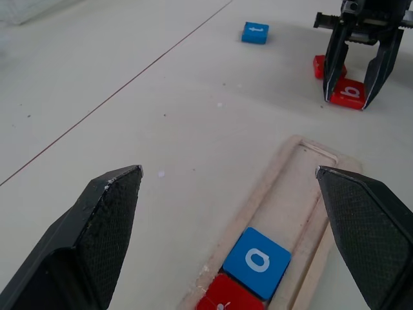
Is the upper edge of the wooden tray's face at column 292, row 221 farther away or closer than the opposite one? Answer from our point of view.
Farther away
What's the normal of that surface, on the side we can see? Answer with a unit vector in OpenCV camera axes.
(-0.02, -0.62, -0.78)
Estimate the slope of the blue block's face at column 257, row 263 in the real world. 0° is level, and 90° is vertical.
1°
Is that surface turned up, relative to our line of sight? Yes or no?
Yes
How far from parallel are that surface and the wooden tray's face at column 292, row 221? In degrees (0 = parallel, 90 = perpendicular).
1°
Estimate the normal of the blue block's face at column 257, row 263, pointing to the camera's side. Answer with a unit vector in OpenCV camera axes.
(-0.01, -0.61, -0.79)
